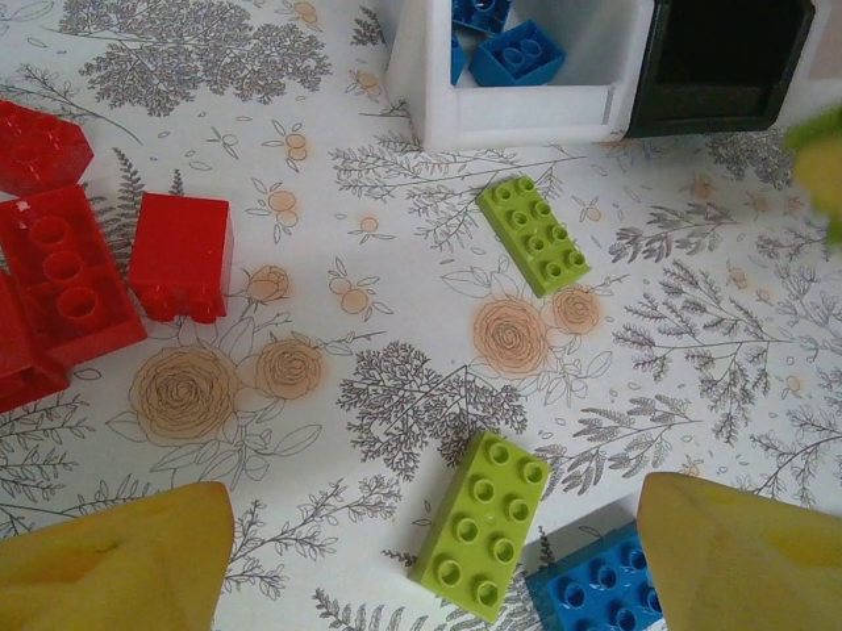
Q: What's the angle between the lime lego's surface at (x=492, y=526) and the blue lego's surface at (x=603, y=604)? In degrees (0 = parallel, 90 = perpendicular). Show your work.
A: Normal (right, down, forward): (0.23, -0.38, -0.90)
Other normal: (0.24, -0.41, -0.88)
Result: 2 degrees.
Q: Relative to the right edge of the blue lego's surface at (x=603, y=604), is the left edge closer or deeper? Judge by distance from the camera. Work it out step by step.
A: Normal (right, down, forward): (0.24, -0.41, -0.88)
Result: Closer.
